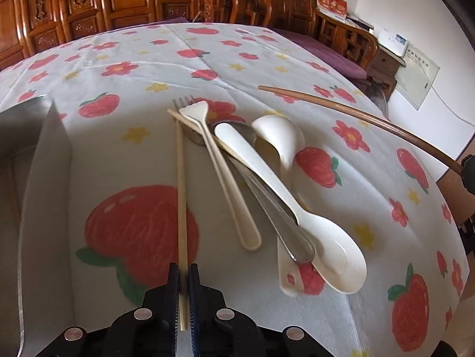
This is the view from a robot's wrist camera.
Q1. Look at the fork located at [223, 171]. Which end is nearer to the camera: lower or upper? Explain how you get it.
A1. Ends: upper [187, 93]; lower [254, 250]
Axis, lower to upper (right, down, forward): [-0.38, -0.87, 0.31]
Result: Lower.

